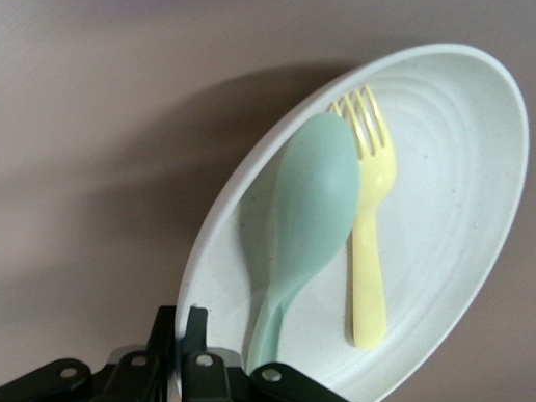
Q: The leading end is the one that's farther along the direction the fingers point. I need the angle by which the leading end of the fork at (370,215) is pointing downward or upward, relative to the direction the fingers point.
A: Down by 65 deg.
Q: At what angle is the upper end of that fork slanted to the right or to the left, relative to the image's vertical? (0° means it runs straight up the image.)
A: Right by 1 deg.
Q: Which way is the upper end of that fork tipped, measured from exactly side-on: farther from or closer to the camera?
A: Closer.
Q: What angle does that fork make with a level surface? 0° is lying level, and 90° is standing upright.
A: 3 deg.
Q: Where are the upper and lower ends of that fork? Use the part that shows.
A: (372,85) and (366,349)
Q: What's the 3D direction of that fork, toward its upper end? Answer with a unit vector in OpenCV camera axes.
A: [-0.11, -0.84, -0.54]
